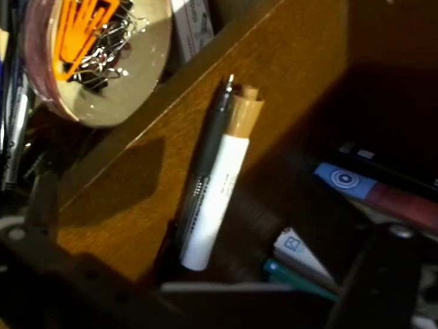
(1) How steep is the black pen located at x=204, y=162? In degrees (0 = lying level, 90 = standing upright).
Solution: 1°
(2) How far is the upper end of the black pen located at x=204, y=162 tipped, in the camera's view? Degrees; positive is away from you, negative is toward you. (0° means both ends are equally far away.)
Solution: -24
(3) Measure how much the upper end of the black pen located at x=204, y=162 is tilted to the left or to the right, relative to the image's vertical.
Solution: 17° to the right
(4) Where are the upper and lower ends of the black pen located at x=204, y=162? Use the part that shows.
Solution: x=231, y=74 and x=176, y=249
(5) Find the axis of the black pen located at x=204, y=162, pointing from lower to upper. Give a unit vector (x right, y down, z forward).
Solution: [0.28, -0.88, -0.39]
